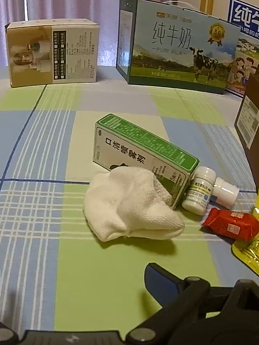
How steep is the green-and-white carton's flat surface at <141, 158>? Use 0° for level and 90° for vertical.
90 deg
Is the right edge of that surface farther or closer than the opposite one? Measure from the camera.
Closer
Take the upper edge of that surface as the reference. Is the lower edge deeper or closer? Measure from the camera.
Deeper
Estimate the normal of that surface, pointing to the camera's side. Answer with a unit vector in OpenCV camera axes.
[-0.53, 0.48, -0.70]
